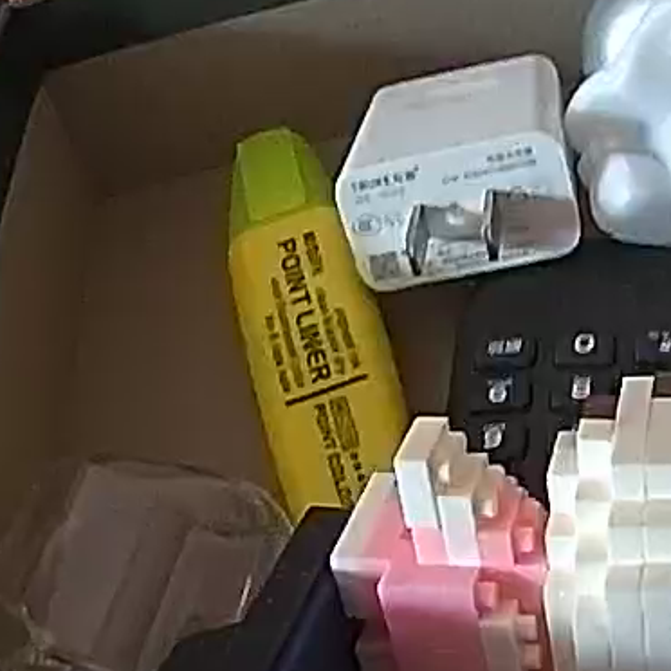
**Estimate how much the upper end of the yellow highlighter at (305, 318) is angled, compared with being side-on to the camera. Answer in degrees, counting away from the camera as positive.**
42

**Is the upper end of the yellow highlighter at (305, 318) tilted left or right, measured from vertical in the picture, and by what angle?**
Left by 14°

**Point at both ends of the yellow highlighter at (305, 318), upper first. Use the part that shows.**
(263, 130) and (354, 505)

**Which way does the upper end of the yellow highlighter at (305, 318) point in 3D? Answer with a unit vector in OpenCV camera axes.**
[-0.20, -0.74, 0.64]

